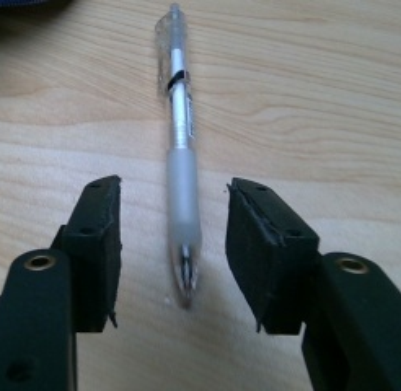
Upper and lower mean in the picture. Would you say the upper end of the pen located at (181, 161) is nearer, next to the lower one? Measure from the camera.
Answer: nope
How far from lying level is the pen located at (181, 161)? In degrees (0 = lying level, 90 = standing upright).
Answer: 2 degrees
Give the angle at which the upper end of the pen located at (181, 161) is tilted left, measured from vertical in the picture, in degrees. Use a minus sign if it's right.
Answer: 4
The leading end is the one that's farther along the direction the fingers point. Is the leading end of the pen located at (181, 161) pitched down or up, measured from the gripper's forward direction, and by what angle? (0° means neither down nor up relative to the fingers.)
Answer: 45 degrees up
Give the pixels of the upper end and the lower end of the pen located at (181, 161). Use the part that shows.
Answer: (170, 4) and (190, 307)
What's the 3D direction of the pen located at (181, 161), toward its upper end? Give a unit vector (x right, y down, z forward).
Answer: [-0.08, -0.89, 0.45]
